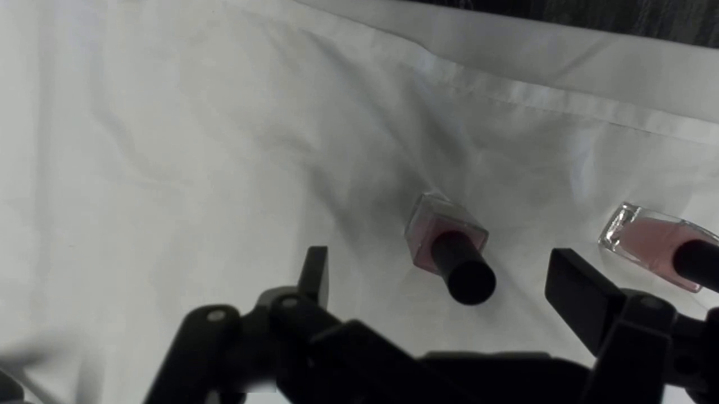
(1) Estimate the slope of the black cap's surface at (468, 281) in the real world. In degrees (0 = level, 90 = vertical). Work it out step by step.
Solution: Normal (right, down, forward): (-0.08, 0.16, -0.98)
Up: (-0.01, 0.19, -0.98)
Result: 4°
